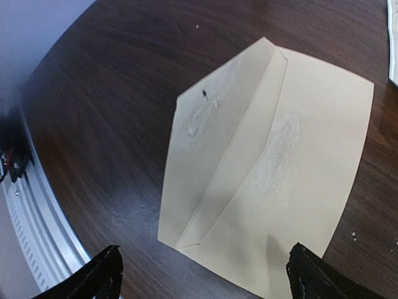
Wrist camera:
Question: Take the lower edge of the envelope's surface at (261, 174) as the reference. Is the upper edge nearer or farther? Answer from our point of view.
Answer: Farther.

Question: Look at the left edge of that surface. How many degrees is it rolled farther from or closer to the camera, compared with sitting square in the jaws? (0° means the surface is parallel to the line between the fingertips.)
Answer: Farther from the camera by 15 degrees.

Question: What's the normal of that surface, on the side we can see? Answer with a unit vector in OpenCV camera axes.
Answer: x=-0.29, y=-0.30, z=-0.91

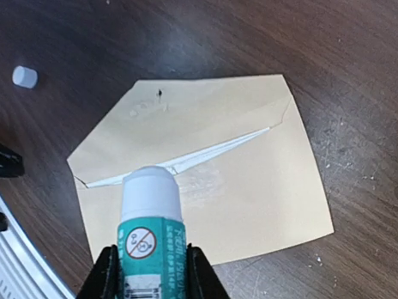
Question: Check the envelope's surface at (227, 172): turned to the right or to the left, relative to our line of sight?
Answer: To the left.

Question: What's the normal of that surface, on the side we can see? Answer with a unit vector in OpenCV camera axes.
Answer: x=-0.29, y=-0.02, z=-0.96

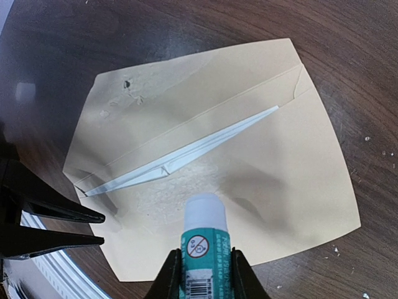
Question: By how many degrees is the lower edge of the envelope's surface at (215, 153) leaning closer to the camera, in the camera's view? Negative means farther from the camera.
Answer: -6

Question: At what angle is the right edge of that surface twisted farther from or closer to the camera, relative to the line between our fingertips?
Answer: Closer to the camera by 19 degrees.

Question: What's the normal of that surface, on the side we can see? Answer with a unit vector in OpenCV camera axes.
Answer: x=-0.34, y=0.08, z=-0.94

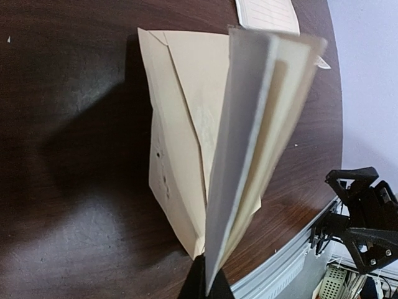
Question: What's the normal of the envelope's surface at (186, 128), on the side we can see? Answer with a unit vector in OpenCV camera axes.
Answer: x=0.61, y=0.06, z=-0.79

